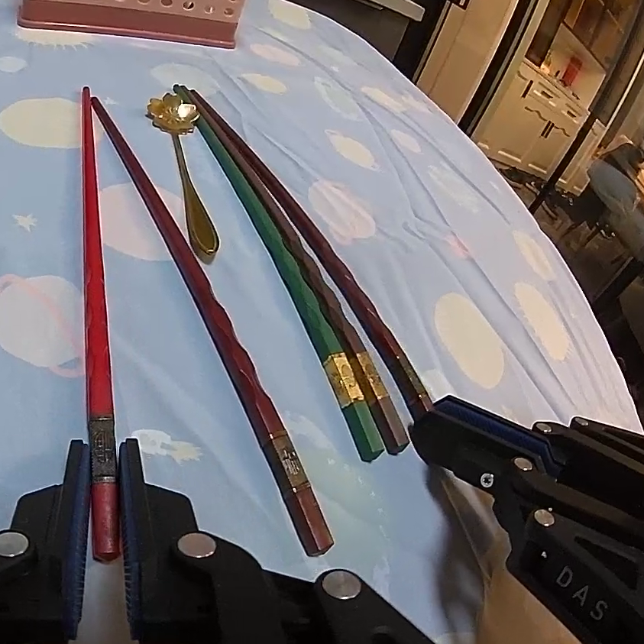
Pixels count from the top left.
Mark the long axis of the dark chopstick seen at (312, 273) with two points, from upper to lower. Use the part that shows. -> (200, 108) and (401, 451)
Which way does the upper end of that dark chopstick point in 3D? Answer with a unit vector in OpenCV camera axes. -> [-0.44, -0.80, 0.40]
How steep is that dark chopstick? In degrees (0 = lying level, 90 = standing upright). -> 1°
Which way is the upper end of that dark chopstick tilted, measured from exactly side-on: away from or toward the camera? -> away from the camera
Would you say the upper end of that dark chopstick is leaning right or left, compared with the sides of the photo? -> left
